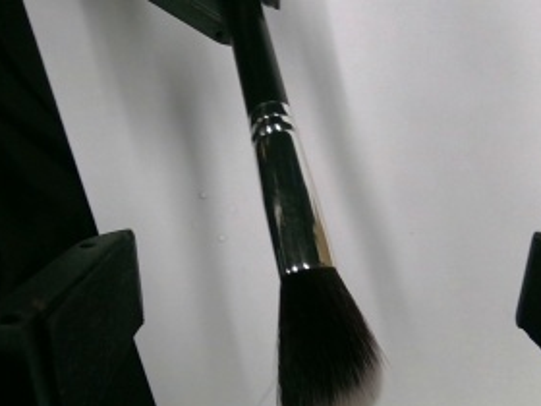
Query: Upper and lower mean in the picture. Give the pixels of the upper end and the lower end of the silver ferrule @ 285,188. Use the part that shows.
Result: 267,102 and 303,271
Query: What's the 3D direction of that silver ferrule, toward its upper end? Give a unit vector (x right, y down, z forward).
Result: x=-0.17, y=-0.87, z=0.46
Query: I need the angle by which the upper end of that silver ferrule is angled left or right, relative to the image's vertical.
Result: 12° left.
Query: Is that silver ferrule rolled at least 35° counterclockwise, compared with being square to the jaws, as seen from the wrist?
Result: No.
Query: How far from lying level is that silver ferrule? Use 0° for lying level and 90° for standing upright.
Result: 29°.
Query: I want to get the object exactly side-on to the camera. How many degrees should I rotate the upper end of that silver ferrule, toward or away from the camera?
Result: Turn it 30° toward the camera.
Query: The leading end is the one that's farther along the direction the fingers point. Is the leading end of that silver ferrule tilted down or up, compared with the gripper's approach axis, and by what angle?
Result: 49° up.
